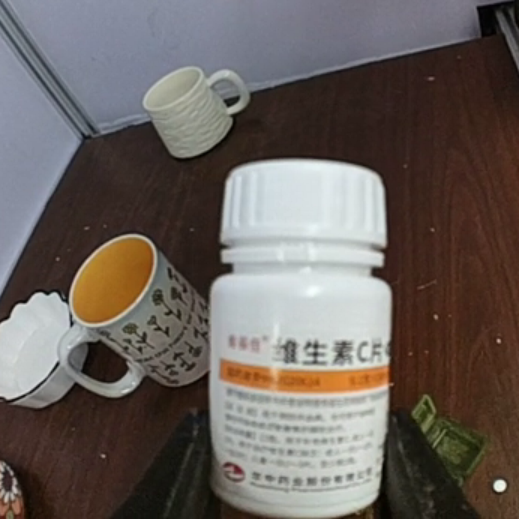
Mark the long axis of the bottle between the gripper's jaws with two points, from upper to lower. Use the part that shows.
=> (309, 159) and (293, 518)
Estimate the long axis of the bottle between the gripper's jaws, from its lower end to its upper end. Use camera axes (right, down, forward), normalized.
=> [0.06, -0.99, 0.10]
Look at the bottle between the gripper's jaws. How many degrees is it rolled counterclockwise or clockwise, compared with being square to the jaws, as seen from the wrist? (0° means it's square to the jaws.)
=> 3° clockwise
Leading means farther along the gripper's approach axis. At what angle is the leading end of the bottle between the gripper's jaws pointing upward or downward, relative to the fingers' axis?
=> 50° upward
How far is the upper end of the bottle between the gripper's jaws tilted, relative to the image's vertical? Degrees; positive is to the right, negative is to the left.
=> 3
